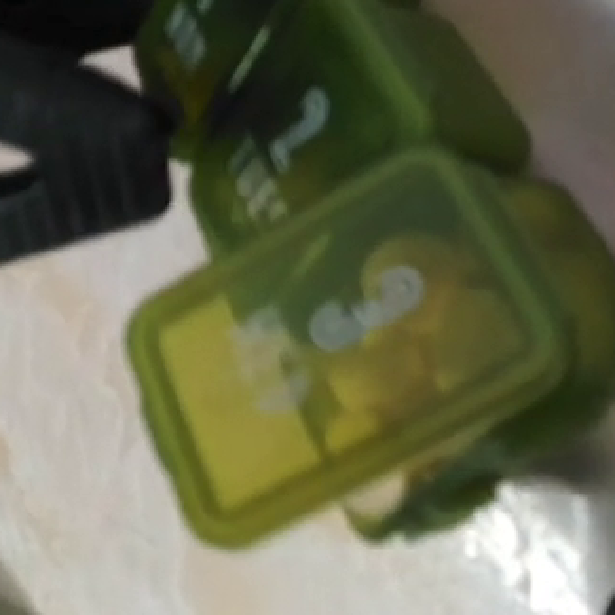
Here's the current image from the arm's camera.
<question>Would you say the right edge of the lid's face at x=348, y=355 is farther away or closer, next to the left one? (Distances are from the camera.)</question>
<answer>Closer</answer>
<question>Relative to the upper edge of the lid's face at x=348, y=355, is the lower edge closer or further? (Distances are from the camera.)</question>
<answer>Closer</answer>
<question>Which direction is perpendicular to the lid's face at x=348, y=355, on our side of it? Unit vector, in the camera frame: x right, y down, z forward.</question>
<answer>x=-0.39, y=-0.27, z=-0.88</answer>
